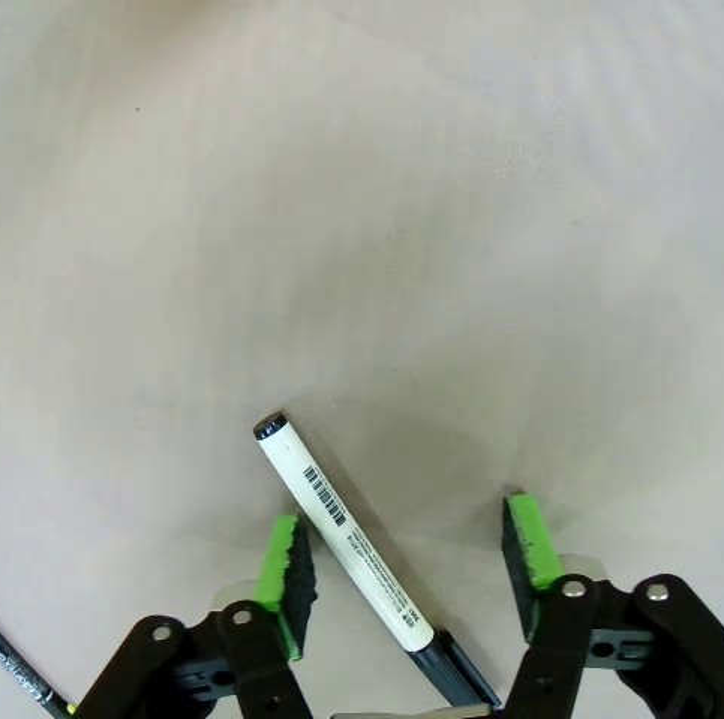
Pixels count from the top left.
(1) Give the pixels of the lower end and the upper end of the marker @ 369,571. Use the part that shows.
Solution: 485,715 and 262,420
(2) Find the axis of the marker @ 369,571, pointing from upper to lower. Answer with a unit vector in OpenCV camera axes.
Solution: x=0.53, y=0.84, z=0.15
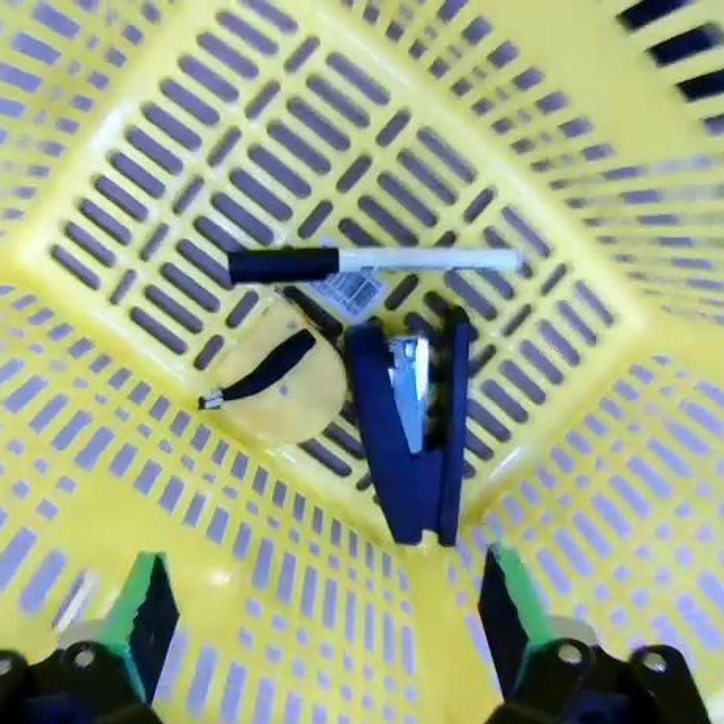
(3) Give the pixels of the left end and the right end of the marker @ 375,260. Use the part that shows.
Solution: 228,268 and 523,258
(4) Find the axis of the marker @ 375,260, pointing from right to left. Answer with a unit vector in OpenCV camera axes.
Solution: x=-0.99, y=0.06, z=-0.11
